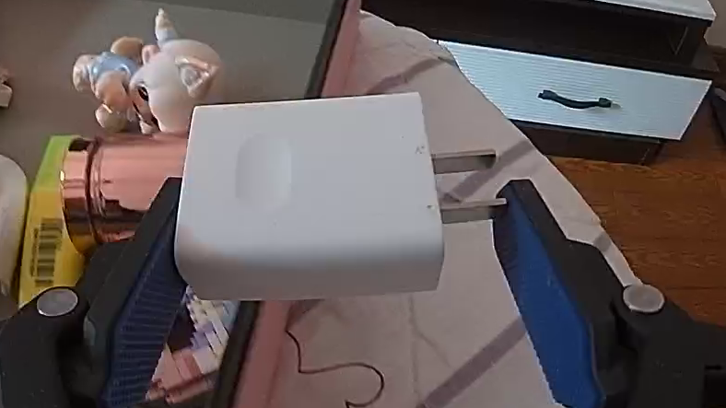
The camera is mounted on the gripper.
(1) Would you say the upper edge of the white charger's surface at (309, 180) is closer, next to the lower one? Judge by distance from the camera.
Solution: no
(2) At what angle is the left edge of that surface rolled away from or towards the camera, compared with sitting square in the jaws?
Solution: away by 2°
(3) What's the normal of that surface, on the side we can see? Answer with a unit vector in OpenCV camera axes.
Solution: [-0.01, -0.50, -0.86]
